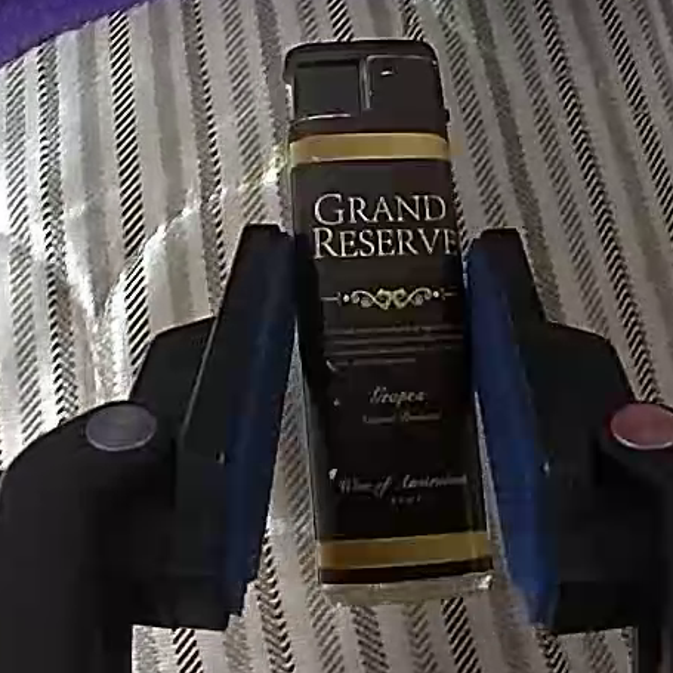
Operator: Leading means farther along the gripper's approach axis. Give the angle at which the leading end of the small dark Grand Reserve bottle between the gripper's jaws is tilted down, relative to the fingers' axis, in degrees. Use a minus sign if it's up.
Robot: -48
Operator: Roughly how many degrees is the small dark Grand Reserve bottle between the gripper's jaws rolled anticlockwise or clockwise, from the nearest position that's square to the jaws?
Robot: anticlockwise by 5°
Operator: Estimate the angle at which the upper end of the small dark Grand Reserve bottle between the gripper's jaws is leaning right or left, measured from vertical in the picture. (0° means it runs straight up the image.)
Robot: left by 4°
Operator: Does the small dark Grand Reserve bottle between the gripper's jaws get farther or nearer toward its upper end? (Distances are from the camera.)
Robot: farther
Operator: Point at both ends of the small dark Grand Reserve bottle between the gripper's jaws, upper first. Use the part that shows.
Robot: (366, 41) and (405, 599)
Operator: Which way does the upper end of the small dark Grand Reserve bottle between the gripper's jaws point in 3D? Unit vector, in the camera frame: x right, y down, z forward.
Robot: [-0.05, -0.99, 0.12]
